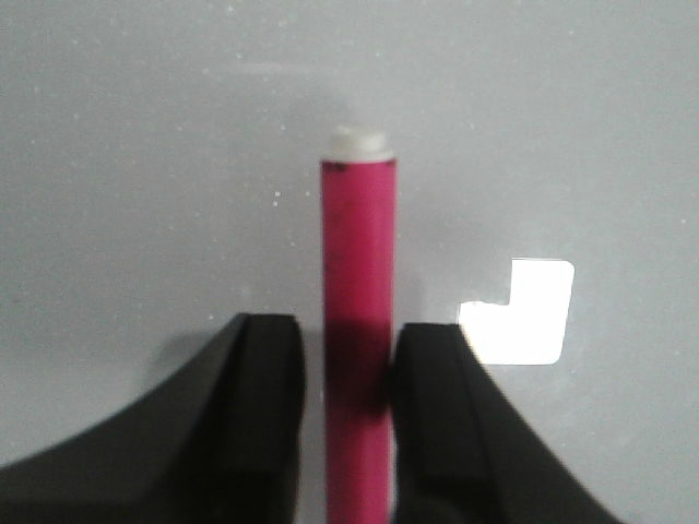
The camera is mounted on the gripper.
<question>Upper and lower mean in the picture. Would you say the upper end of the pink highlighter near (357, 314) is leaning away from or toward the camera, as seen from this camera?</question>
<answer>toward</answer>
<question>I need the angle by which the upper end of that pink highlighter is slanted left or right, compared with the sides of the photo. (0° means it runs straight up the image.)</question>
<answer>right by 1°</answer>
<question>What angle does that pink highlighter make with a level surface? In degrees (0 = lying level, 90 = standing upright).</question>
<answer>2°</answer>
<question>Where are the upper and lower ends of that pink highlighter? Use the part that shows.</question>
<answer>(360, 128) and (354, 523)</answer>
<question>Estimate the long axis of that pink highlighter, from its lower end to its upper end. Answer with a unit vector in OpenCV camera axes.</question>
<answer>[0.01, -0.95, -0.32]</answer>
